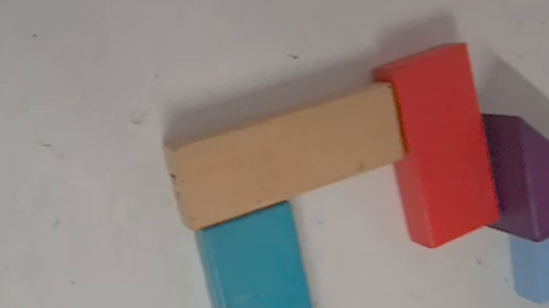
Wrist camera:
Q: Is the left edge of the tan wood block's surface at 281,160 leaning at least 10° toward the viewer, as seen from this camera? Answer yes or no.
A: Yes
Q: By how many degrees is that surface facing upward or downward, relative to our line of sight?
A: 8° down
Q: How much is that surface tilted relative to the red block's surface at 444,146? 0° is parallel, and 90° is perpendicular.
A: 2°
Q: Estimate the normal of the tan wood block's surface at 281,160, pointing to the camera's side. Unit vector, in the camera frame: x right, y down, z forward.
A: [0.41, 0.13, -0.90]
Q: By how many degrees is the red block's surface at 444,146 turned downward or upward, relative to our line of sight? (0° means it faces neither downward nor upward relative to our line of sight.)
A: 8° down
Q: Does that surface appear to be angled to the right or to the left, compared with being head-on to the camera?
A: Right
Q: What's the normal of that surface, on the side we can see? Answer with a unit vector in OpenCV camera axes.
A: [0.38, 0.12, -0.92]
